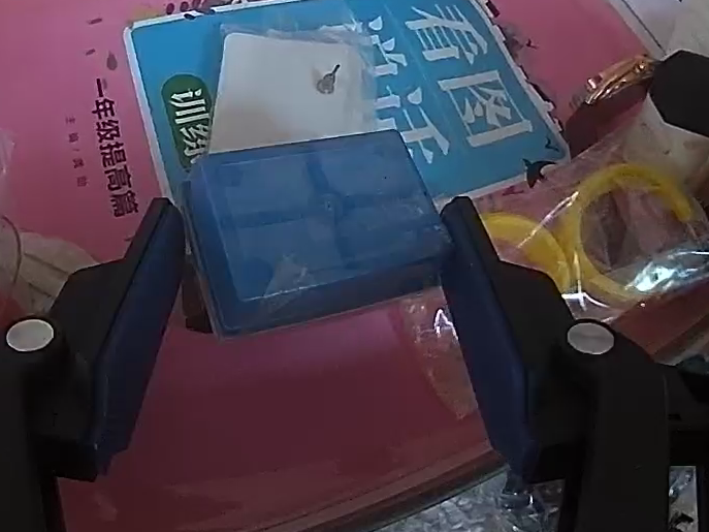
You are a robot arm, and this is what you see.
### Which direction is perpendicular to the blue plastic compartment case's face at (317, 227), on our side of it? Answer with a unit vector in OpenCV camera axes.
[0.26, -0.35, -0.90]

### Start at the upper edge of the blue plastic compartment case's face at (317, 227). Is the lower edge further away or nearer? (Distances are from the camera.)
Nearer

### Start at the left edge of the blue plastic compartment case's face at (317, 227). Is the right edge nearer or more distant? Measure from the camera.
More distant

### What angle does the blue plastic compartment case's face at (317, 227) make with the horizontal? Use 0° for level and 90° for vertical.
5 deg

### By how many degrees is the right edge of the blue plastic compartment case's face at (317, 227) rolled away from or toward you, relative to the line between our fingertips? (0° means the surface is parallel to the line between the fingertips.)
Away by 11 deg

